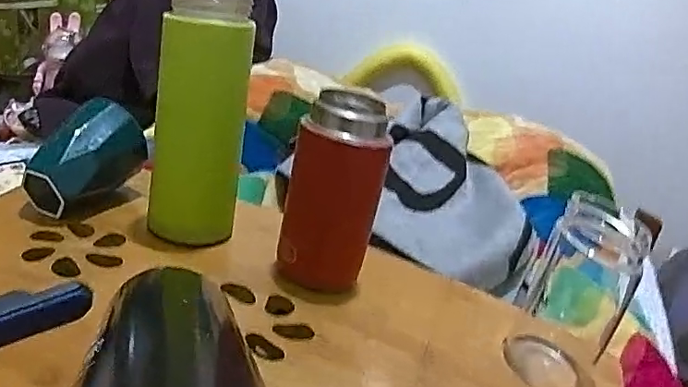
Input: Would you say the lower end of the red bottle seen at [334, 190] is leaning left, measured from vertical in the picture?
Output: yes
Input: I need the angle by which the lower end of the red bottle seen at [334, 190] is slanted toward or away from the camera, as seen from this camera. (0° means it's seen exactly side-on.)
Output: away by 18 degrees
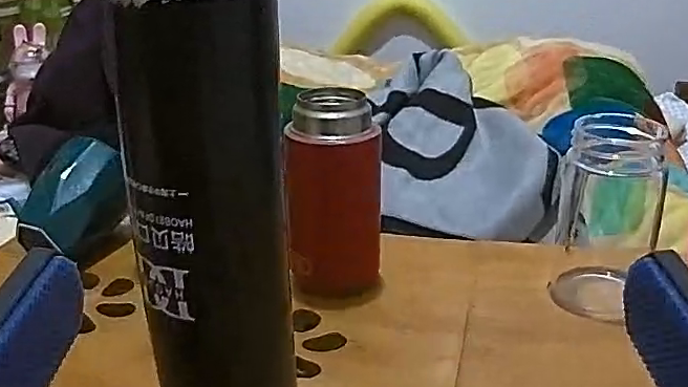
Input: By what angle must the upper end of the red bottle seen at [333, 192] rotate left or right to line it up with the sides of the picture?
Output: turn it left by 1 degree
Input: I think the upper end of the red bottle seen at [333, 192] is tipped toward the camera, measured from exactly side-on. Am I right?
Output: yes
